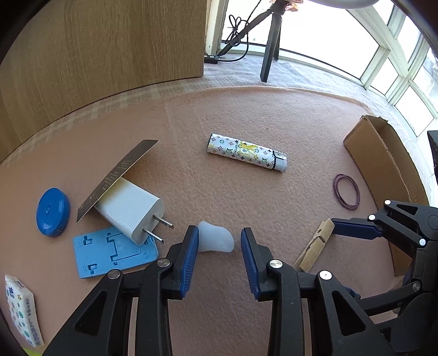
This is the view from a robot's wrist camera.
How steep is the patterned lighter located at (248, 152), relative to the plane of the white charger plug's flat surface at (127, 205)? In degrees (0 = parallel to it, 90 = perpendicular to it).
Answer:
4°.
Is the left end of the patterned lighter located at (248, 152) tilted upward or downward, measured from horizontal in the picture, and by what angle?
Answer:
Up by 17°.
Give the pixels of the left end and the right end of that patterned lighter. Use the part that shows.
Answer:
(208, 141) and (287, 165)
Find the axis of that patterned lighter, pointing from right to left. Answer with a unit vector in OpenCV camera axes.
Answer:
[-0.96, -0.27, 0.00]
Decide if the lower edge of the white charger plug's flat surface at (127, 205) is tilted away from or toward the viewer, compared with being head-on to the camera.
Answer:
Toward.
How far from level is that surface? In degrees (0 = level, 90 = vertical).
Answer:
9°.
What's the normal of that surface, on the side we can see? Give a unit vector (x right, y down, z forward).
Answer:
[0.10, -0.63, -0.77]
